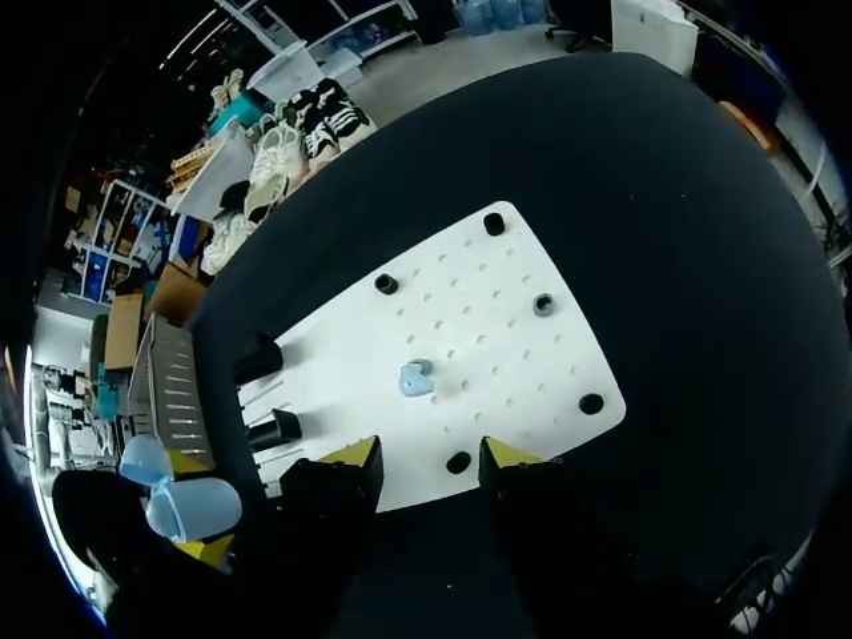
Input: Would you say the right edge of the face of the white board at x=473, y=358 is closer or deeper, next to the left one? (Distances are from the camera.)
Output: closer
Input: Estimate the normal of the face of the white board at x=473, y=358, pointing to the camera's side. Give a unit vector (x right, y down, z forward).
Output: (-0.36, -0.22, -0.91)
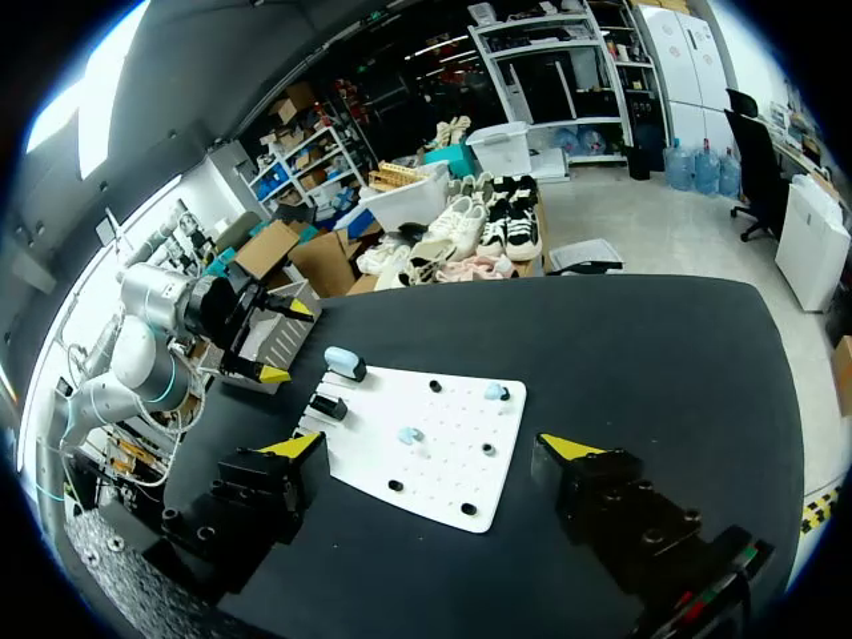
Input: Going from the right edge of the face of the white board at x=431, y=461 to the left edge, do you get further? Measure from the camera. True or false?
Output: true
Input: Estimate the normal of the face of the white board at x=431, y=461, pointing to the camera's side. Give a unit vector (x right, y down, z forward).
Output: (-0.40, -0.67, -0.63)
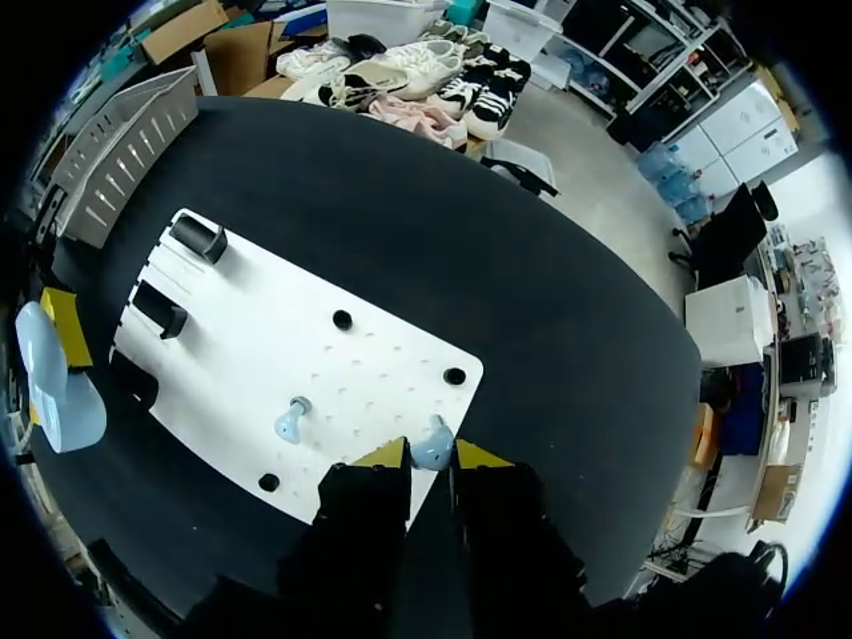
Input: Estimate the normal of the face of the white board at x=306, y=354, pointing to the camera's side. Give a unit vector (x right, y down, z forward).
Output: (0.20, -0.22, -0.95)
